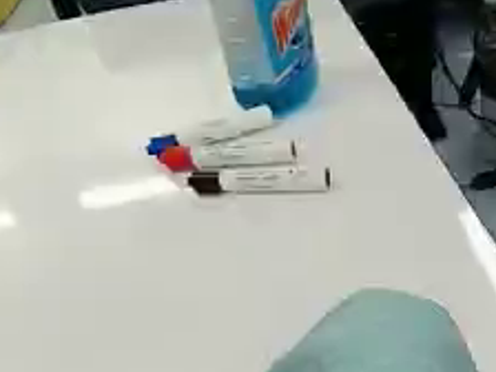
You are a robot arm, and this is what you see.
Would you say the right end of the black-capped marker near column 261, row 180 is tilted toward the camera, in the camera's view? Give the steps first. Ends: right column 331, row 177; left column 189, row 183
Axis, left to right (right, down, forward): x=0.94, y=-0.08, z=-0.34
Result: yes
